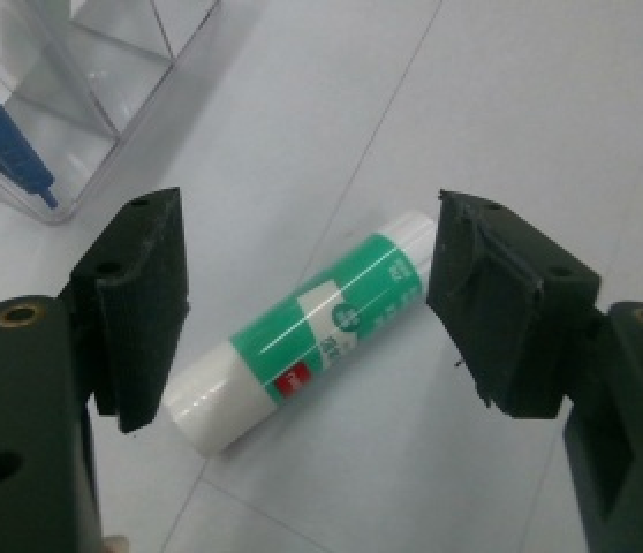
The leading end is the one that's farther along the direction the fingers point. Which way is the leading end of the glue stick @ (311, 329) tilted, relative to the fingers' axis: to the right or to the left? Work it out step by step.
Ends: right (440, 230); left (180, 429)
Axis, left to right (right, down, forward): x=0.78, y=-0.59, z=0.19
Fingers: x=-0.09, y=-0.30, z=0.95
Result: Right.
